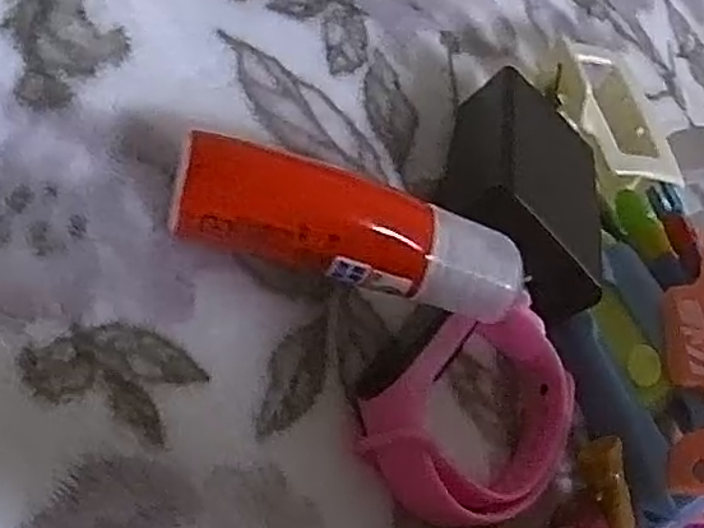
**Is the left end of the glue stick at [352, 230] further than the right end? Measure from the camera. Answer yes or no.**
No

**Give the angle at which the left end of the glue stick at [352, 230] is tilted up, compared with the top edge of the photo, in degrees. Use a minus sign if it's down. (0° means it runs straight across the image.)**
18

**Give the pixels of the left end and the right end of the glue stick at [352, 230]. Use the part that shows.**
[175, 178] and [522, 294]

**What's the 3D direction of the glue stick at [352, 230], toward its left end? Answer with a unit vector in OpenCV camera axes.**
(-0.92, -0.25, -0.29)

